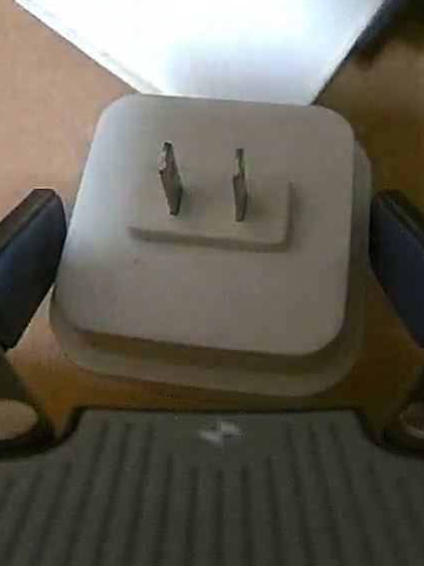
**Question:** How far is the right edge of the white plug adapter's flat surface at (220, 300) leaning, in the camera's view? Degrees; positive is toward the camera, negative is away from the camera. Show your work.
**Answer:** Normal (right, down, forward): (-0.07, -0.37, -0.93)
Result: 4

